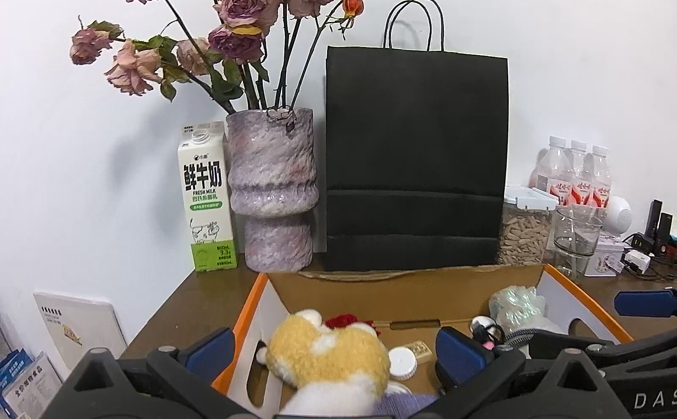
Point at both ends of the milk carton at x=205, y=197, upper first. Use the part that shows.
x=199, y=123 and x=217, y=270
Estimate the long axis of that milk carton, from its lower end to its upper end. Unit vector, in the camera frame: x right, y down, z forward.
[-0.03, -0.97, -0.23]
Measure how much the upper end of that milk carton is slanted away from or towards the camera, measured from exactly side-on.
9 degrees towards the camera
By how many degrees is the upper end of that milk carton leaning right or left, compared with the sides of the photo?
7 degrees left
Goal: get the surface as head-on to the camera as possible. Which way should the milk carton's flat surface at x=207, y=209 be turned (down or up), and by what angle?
turn it 14 degrees up
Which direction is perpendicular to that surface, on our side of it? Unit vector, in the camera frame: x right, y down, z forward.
[0.22, 0.23, -0.95]
